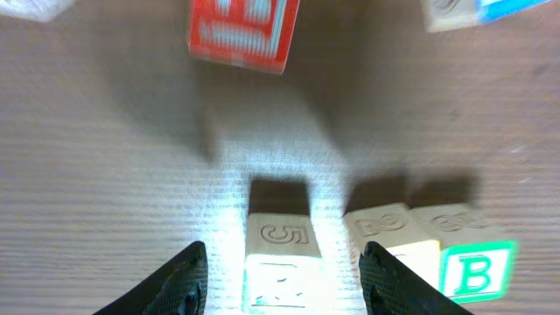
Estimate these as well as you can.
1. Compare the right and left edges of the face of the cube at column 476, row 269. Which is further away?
the right edge
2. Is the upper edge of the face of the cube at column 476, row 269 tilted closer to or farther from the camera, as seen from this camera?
closer to the camera
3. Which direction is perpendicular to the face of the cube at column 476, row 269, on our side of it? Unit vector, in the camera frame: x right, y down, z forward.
(0.07, 0.29, -0.95)
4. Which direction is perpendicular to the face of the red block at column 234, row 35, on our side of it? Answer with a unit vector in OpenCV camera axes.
(0.07, 0.35, -0.93)
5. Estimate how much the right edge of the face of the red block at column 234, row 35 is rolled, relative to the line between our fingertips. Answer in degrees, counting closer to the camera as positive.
-4
